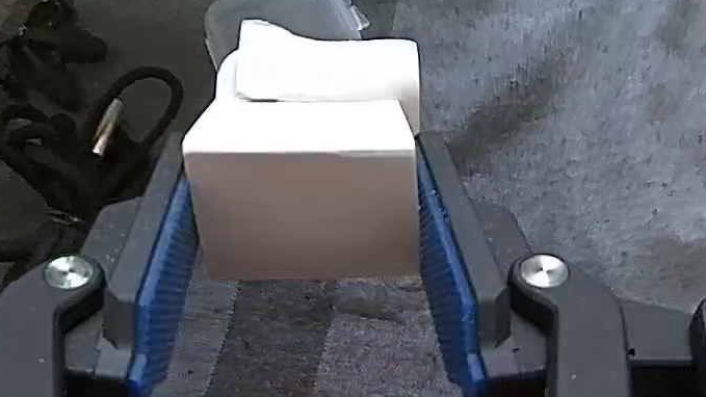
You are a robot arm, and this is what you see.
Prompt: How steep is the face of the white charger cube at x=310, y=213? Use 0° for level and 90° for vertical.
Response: 43°

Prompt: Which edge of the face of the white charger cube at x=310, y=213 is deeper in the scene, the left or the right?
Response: The left edge

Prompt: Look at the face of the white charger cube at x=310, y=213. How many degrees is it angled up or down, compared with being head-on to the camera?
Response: Down by 31°

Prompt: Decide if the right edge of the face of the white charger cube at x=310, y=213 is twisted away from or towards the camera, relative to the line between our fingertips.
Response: Towards the camera

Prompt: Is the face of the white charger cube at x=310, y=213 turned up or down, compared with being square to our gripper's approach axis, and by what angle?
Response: Up by 4°

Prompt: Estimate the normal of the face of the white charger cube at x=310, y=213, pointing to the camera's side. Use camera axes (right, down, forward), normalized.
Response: [-0.07, 0.49, -0.87]

